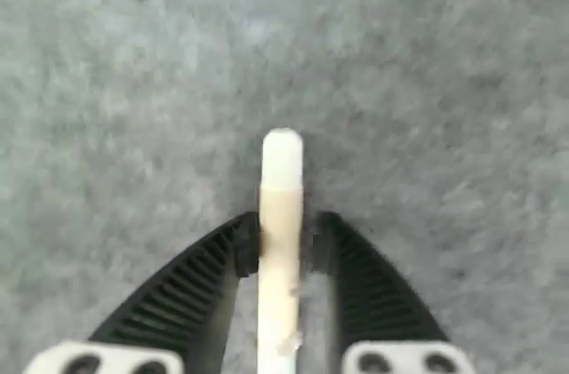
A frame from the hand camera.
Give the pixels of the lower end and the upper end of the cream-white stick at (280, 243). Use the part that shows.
(276, 373) and (283, 129)
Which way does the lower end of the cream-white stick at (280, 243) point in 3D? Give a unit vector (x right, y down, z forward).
x=-0.03, y=0.96, z=0.28
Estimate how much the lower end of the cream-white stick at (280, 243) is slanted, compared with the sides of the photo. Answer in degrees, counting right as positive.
-2
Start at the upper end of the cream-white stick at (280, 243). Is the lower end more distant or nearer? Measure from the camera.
More distant.
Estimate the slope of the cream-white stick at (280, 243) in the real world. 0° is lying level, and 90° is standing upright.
1°.
